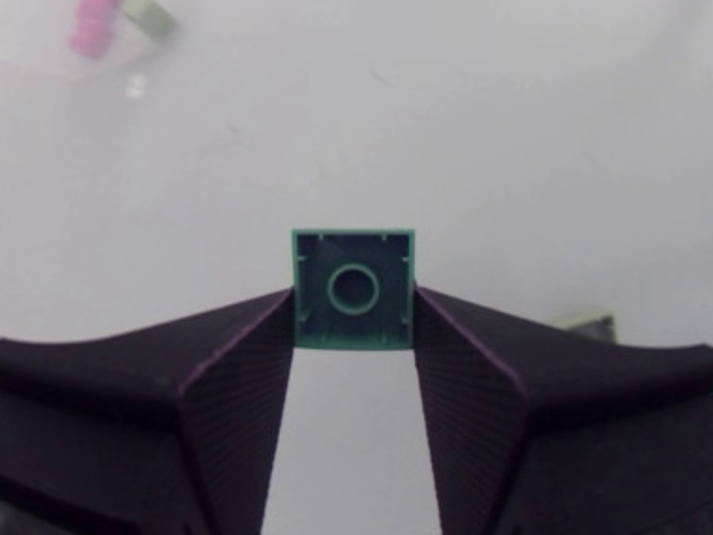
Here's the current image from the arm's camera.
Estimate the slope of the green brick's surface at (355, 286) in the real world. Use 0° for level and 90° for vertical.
15°.
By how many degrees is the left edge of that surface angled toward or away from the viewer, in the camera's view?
Away by 3°.
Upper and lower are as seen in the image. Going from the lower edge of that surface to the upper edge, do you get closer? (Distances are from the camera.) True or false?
True.
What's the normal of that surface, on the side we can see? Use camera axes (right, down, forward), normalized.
(-0.04, 0.10, -0.99)
